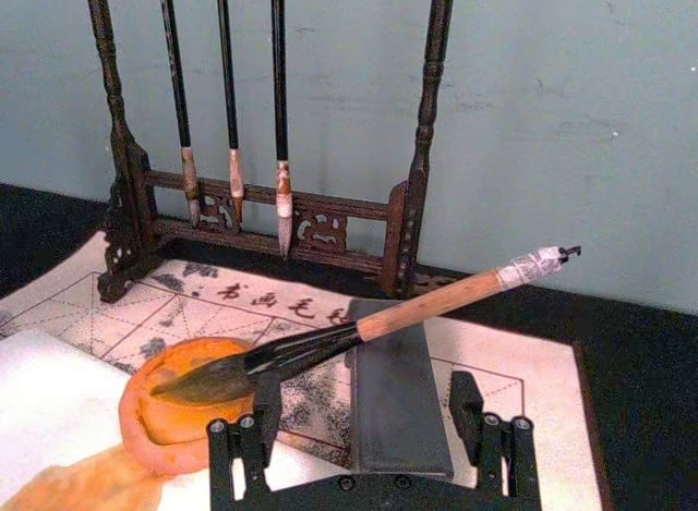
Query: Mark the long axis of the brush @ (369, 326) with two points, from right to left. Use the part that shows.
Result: (581, 250) and (154, 402)
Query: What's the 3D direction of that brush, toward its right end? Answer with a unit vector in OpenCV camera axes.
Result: [0.91, -0.36, -0.21]
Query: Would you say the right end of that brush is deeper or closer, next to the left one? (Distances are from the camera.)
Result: Closer
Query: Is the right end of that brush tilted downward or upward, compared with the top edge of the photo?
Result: Up
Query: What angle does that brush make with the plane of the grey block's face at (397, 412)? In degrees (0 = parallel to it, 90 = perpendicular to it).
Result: 25 degrees
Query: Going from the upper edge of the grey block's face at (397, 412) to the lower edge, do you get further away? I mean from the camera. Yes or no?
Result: No
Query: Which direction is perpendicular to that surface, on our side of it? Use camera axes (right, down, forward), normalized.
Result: [0.00, -0.87, -0.48]
